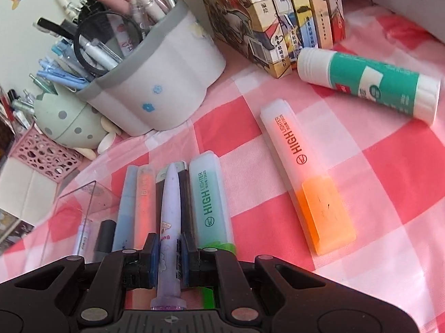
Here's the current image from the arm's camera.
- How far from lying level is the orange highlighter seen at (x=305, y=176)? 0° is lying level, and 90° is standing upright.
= 0 degrees
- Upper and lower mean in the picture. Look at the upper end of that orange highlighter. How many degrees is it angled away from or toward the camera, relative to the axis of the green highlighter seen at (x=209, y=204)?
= 0 degrees
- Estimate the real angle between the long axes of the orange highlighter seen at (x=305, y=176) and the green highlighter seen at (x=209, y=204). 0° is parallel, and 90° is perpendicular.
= 3 degrees
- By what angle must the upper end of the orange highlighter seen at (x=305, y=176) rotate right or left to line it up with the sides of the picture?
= turn it right by 26 degrees
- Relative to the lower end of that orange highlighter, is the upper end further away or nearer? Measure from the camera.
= further away
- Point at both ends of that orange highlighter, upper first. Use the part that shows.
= (x=266, y=105) and (x=336, y=250)
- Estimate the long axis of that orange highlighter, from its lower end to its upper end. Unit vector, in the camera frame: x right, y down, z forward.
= (-0.21, -0.74, 0.64)
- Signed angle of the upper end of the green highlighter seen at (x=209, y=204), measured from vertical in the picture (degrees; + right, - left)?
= -8
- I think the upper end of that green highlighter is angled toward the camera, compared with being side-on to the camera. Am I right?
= no
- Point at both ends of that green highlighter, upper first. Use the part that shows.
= (x=202, y=152) and (x=216, y=257)
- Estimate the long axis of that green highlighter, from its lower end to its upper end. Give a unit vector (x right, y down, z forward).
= (-0.16, -0.77, 0.62)
